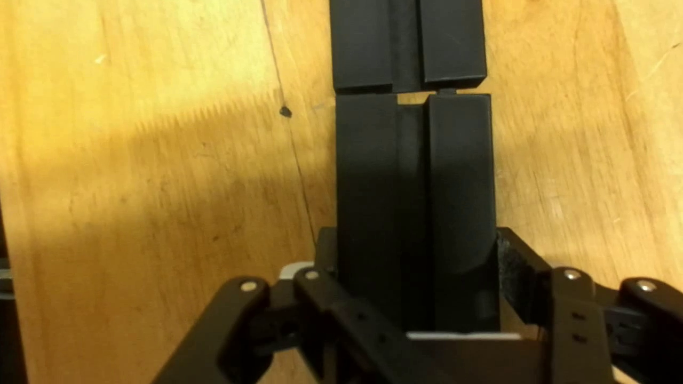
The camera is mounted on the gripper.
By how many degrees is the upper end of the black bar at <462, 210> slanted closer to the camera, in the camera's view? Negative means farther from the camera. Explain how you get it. Ends: upper <460, 92>; lower <465, 332>
Axis, lower to upper (right, down, forward): (0.00, -1.00, 0.06)
Result: -1
